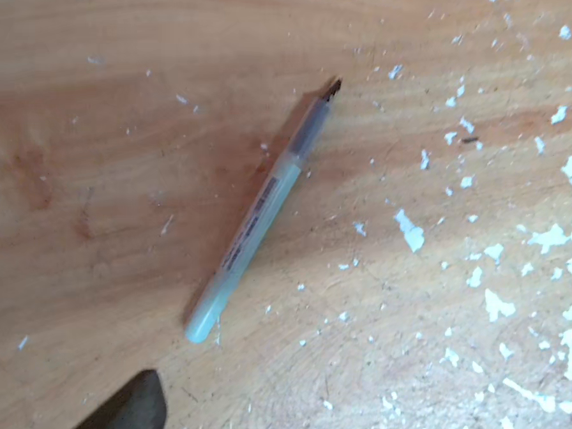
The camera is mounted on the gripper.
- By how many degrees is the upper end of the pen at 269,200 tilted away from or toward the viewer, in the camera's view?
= away from the viewer by 3°
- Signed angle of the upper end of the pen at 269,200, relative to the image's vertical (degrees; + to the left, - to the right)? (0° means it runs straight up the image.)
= -29
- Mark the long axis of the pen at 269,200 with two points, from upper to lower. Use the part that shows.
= 338,78 and 191,341
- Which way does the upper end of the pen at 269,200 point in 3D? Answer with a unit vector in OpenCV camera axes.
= x=0.49, y=-0.87, z=0.04
